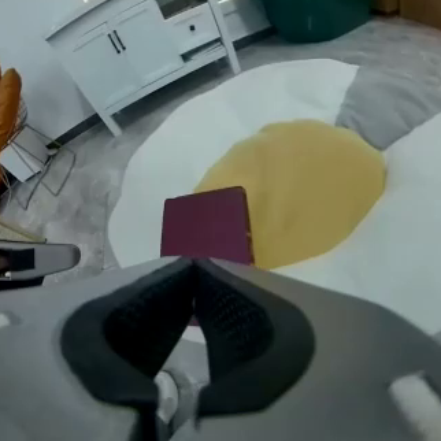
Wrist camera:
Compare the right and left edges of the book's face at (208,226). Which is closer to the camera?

right

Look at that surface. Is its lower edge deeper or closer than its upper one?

closer

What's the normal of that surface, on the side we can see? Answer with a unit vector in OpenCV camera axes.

[-0.30, -0.27, -0.92]

